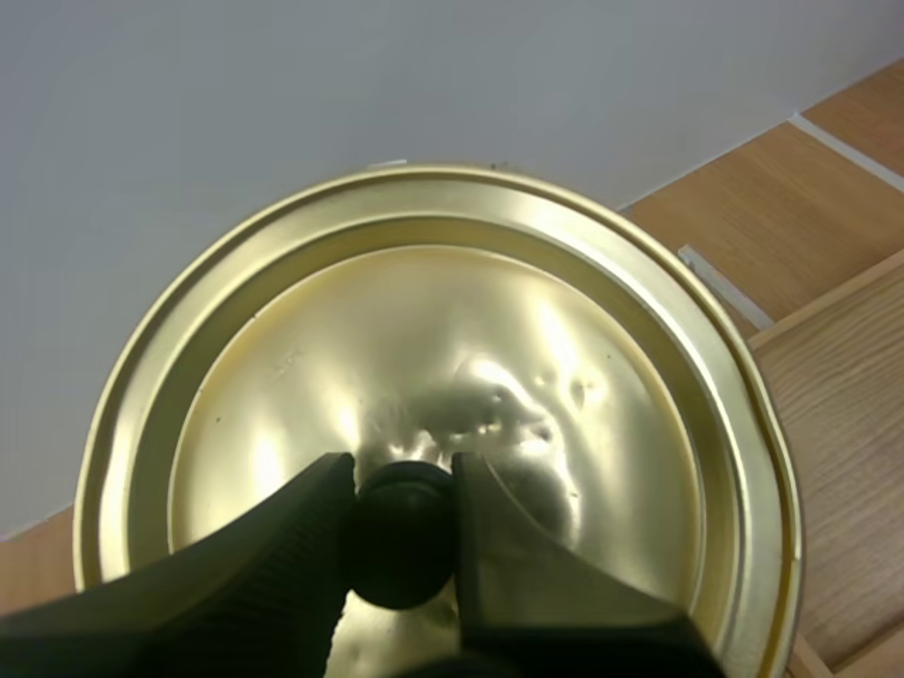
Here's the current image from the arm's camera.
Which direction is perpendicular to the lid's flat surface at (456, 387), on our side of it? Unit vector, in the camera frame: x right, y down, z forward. [-0.11, -0.07, -0.99]
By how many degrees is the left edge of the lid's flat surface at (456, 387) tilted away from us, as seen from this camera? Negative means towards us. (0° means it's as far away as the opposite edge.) 6
